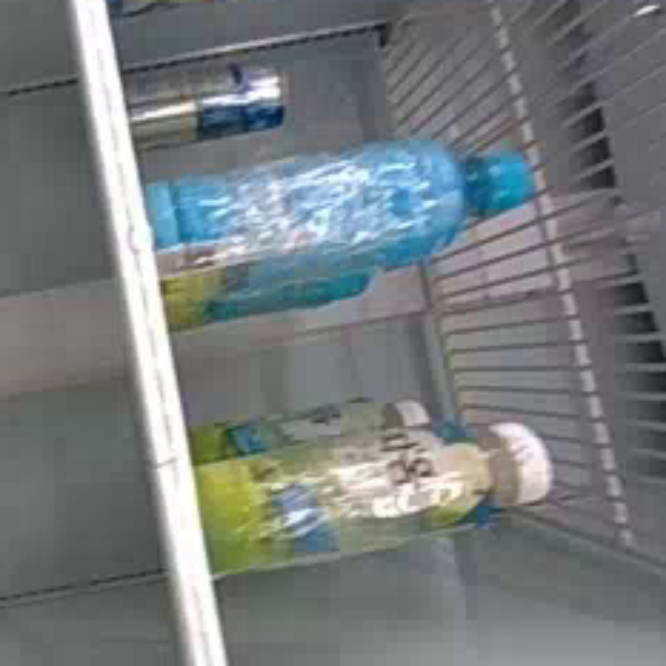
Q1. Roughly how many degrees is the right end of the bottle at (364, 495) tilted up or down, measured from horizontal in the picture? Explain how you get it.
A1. Ends: right (549, 459); left (203, 526)
Result: up by 11°

